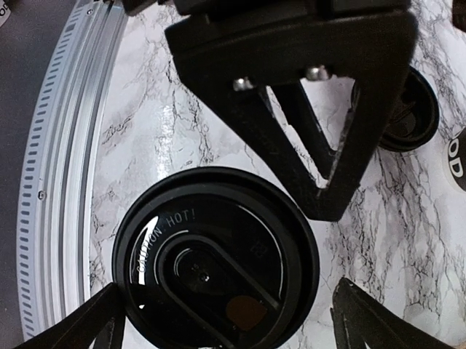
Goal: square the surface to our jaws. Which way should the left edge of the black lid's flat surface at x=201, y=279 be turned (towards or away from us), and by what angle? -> turn it 4° towards us
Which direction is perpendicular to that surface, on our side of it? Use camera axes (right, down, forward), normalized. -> [-0.04, -0.21, -0.98]
